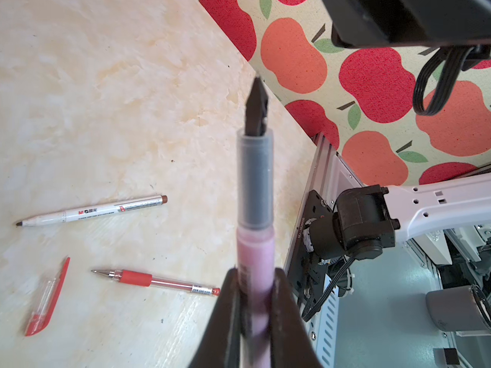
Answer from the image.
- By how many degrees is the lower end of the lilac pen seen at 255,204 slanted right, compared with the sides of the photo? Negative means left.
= 1
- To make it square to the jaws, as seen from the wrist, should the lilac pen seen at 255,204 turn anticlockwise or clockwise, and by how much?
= turn it 1 degree clockwise
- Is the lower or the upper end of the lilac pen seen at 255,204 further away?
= the lower end
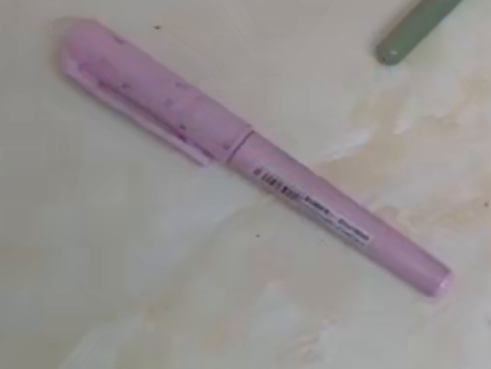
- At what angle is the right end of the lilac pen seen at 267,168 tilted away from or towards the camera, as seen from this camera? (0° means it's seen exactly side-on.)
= 4 degrees towards the camera
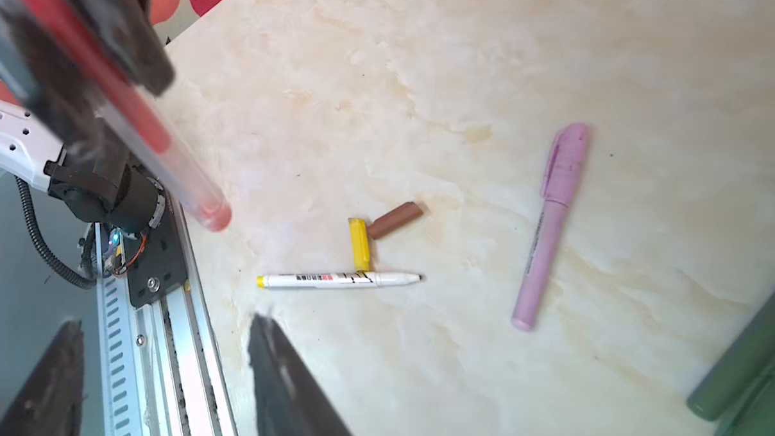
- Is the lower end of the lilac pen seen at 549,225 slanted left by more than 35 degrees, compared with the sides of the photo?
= nope
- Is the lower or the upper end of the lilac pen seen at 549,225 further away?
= the upper end
